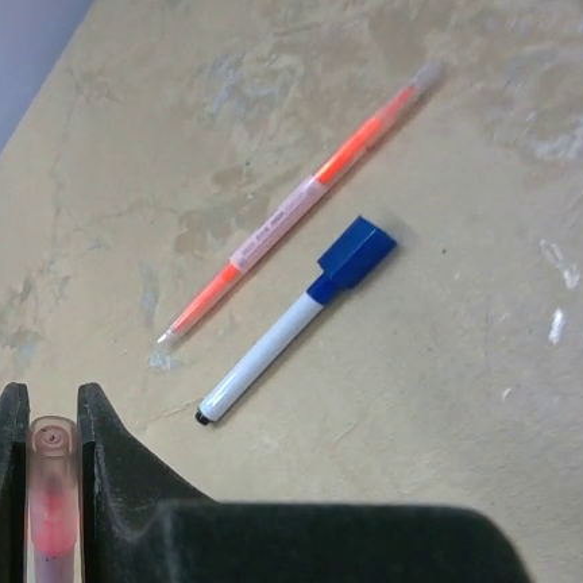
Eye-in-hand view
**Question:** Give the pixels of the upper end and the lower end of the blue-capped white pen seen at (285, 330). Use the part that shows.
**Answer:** (380, 229) and (199, 421)

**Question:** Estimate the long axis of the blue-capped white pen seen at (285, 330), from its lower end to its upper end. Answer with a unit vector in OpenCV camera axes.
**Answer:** [0.64, -0.74, -0.21]

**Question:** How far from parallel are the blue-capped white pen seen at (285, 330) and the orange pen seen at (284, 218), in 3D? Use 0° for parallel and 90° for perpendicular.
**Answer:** 5°

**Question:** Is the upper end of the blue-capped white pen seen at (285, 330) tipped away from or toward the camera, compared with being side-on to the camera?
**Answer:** toward the camera

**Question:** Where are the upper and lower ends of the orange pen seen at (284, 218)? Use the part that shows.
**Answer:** (438, 61) and (160, 345)

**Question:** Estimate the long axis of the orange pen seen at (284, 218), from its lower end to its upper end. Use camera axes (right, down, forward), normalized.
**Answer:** [0.69, -0.68, -0.24]

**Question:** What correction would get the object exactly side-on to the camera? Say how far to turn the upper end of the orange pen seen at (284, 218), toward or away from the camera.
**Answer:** turn it 10° away from the camera

